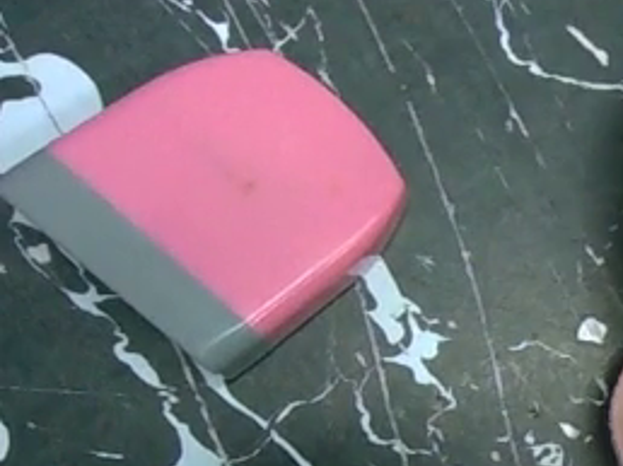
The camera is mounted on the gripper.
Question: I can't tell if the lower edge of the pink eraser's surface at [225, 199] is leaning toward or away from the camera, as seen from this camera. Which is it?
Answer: toward

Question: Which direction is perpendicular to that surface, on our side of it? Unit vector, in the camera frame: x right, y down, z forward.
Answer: (0.00, -0.19, -0.98)

